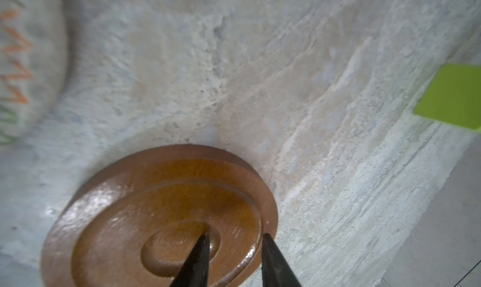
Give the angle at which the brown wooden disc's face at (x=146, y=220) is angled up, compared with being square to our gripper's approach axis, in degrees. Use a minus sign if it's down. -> 0
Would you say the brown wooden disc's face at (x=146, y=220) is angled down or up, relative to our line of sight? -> Down
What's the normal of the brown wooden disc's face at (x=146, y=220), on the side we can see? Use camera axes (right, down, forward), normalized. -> (0.32, 0.42, -0.85)
